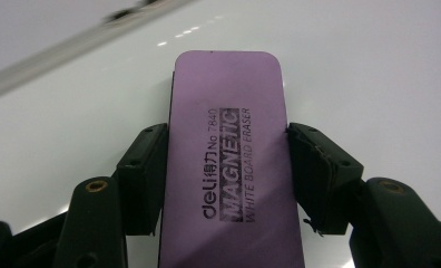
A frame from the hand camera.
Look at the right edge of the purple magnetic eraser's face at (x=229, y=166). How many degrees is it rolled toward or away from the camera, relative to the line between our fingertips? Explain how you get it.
Normal (right, down, forward): x=0.06, y=-0.40, z=-0.91
Line between the fingertips: x=1.00, y=0.01, z=0.06
Result: 0 degrees
